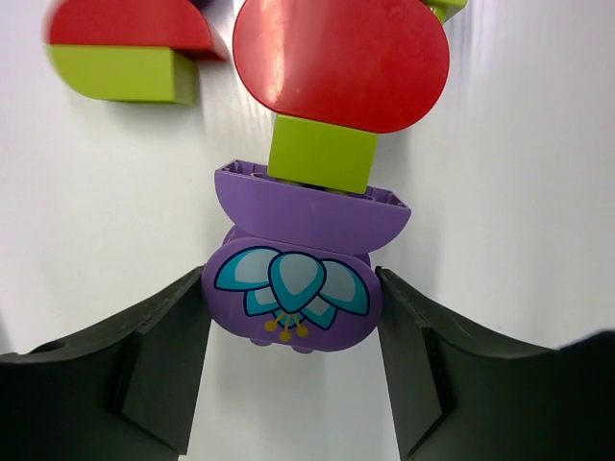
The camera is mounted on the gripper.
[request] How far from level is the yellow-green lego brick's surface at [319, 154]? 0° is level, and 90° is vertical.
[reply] 4°
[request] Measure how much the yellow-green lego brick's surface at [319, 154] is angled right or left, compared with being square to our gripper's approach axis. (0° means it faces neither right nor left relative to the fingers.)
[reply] left by 1°
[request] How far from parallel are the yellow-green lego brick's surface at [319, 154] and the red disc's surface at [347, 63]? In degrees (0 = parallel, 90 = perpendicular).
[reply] 2°
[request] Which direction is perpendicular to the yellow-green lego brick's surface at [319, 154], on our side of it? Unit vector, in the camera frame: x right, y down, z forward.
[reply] (-0.02, 0.33, -0.94)
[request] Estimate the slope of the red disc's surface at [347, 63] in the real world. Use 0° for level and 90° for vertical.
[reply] 3°
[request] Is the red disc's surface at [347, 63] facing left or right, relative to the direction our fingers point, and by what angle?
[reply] right by 1°
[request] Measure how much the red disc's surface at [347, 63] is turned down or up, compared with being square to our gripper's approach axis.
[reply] up by 31°
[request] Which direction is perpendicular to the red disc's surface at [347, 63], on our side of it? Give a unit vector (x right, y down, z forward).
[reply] (0.00, 0.31, -0.95)
